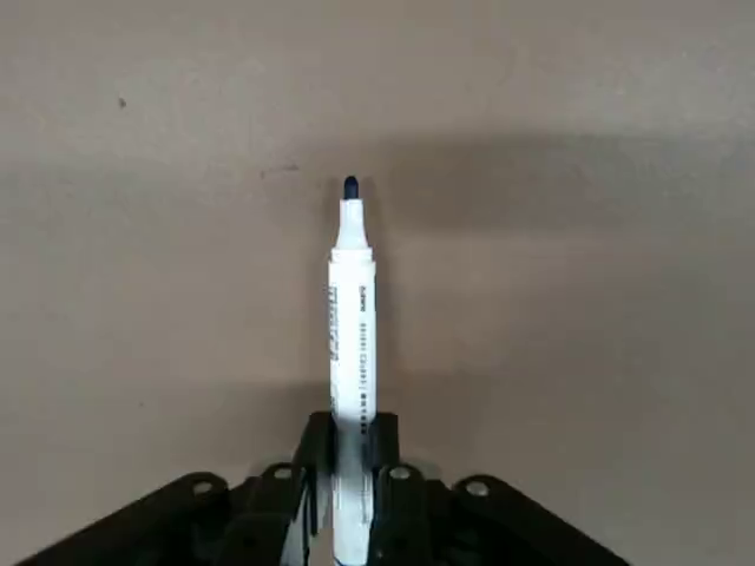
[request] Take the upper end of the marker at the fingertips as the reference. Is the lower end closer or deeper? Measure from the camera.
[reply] deeper
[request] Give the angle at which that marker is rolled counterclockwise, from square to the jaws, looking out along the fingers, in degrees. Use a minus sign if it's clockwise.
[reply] -1
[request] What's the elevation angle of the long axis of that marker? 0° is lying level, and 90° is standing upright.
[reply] 7°
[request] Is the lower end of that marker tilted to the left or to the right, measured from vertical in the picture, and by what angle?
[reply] 0°
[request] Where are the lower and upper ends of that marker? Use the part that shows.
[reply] (351,565) and (353,177)
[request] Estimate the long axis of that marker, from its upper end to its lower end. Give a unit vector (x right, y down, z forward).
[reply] [-0.01, 0.99, 0.13]
